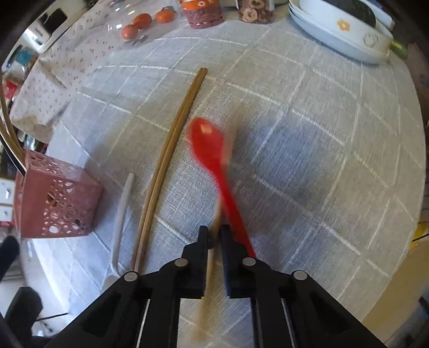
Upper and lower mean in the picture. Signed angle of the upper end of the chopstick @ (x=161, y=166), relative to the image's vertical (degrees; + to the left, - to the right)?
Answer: -19
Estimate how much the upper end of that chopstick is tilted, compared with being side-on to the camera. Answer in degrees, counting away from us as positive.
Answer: 6
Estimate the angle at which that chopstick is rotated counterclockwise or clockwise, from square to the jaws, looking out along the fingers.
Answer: 18 degrees clockwise
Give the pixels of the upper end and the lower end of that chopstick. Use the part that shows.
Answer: (x=205, y=67) and (x=135, y=271)
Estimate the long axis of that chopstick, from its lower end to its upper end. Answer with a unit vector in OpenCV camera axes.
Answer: [0.31, -0.94, 0.12]
